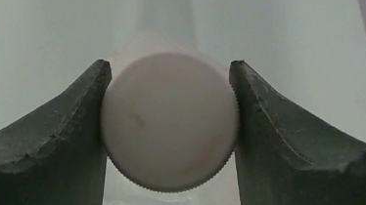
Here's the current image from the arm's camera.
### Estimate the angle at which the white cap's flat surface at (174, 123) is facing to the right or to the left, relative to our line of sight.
2° right.

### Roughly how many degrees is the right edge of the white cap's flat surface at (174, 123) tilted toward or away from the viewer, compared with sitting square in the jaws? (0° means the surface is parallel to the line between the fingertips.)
3° away.

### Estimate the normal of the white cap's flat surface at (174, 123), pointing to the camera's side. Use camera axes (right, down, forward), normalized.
x=0.06, y=-0.01, z=-1.00

